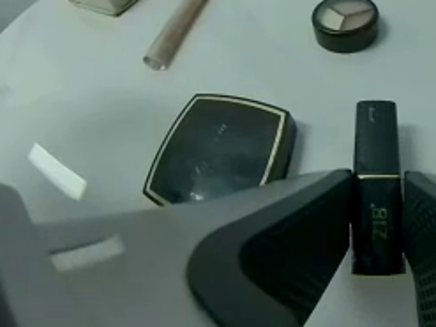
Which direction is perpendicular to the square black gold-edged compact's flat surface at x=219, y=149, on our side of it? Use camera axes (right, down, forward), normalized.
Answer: [-0.45, -0.37, -0.81]
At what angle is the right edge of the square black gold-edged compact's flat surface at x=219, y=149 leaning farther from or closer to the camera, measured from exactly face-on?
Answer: 29° closer
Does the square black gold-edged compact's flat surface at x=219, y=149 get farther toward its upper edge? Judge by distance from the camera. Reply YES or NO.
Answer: YES
